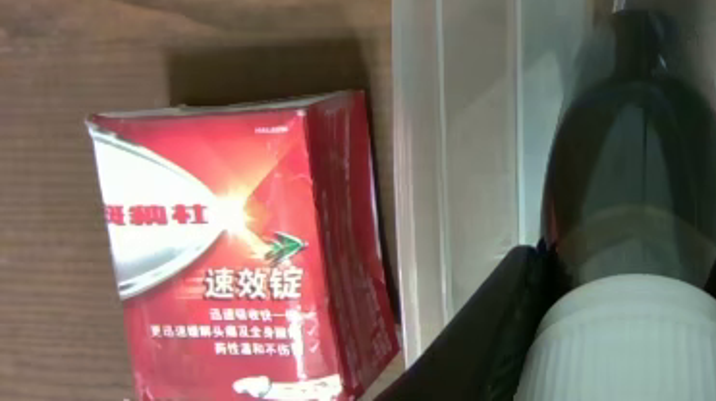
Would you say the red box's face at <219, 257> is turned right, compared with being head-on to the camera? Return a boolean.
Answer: False
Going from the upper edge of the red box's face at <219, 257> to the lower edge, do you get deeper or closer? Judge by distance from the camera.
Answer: Deeper.
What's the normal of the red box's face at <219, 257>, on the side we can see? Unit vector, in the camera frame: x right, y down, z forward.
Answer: [-0.49, 0.32, -0.81]
